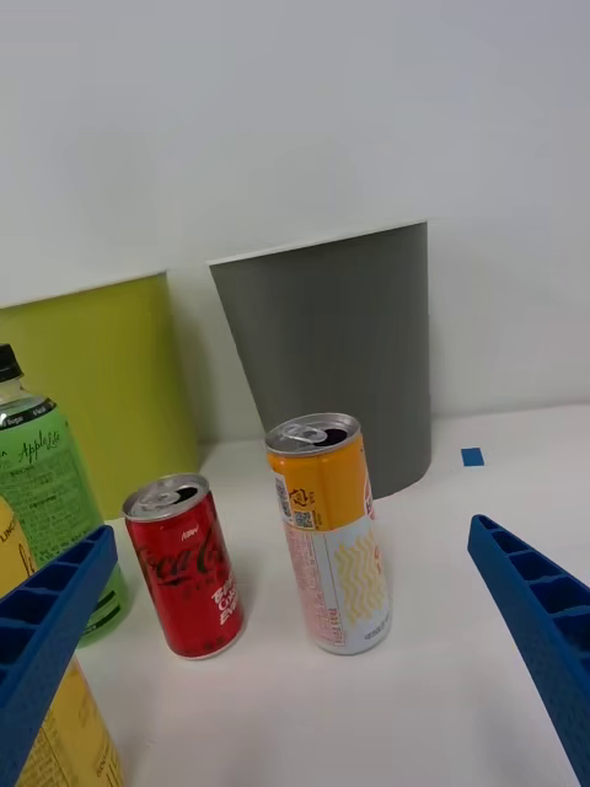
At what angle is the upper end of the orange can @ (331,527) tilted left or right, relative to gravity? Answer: Right by 1 deg
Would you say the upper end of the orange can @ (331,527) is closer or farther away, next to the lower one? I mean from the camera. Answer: Closer
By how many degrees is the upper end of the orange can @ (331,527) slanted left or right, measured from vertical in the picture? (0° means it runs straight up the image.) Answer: Left by 10 deg
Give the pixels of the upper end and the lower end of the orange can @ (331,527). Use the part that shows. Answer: (312,414) and (353,653)
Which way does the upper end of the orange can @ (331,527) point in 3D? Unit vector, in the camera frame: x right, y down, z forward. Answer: (-0.17, -0.94, -0.28)
